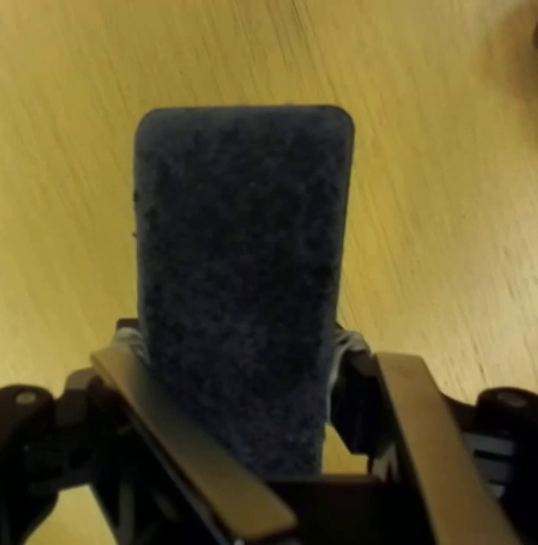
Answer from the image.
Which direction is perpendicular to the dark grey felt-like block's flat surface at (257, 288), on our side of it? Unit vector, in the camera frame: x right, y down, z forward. [0.13, 0.32, -0.94]
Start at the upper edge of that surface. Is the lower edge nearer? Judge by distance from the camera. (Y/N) N
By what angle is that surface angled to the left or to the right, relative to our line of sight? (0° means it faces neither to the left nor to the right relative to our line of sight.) 7° to the right
